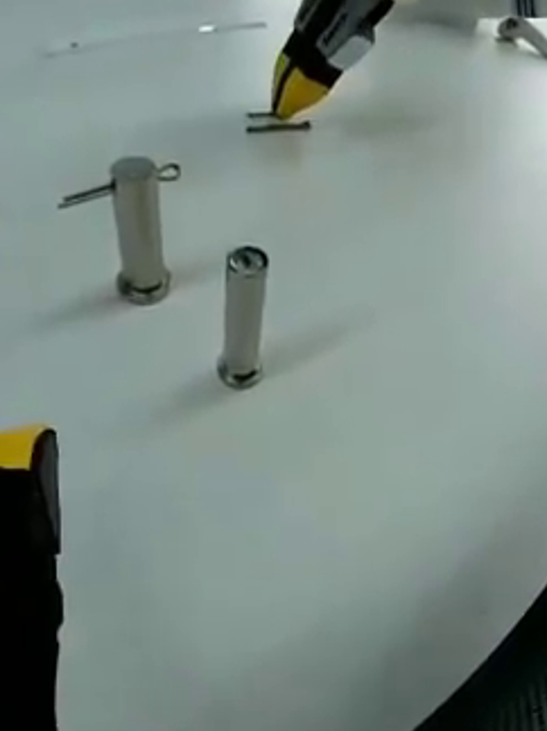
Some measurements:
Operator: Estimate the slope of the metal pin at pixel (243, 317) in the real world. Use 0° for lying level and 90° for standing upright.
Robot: 88°
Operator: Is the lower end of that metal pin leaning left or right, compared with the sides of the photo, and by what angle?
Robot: 3° left
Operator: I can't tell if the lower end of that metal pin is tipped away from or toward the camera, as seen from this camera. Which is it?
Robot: away from the camera
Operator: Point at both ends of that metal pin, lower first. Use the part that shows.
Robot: (239, 388) and (247, 247)
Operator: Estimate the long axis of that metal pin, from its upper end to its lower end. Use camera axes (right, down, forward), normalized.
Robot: (-0.08, 0.55, 0.83)
